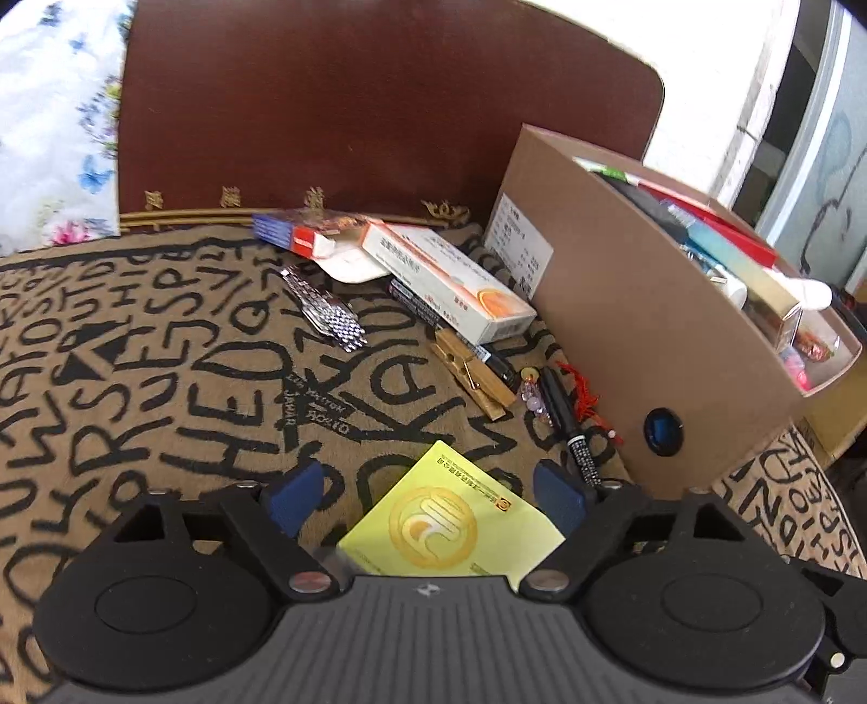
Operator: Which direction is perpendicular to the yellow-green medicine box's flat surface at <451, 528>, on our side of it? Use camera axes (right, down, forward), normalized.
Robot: [0.18, -0.69, -0.70]
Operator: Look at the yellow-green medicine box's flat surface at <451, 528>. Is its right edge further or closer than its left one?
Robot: further
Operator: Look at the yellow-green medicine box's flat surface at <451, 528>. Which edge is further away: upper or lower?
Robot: the upper edge
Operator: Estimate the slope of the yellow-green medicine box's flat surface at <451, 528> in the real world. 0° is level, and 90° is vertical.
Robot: 2 degrees
